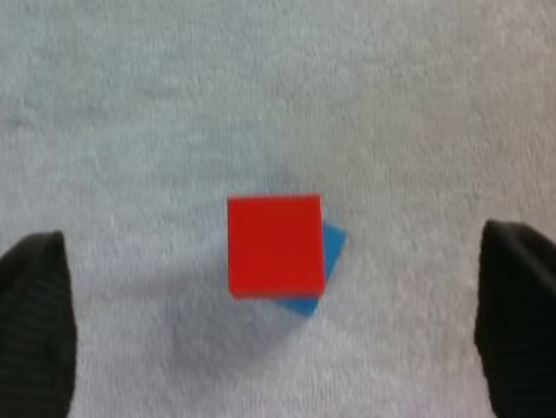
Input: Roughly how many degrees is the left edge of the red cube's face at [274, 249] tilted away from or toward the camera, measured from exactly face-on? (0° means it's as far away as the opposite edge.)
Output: away by 2°
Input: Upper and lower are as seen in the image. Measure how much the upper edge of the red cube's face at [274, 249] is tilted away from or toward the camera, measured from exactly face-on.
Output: away by 6°
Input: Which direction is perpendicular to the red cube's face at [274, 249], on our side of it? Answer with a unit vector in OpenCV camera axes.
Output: [-0.03, -0.16, -0.99]
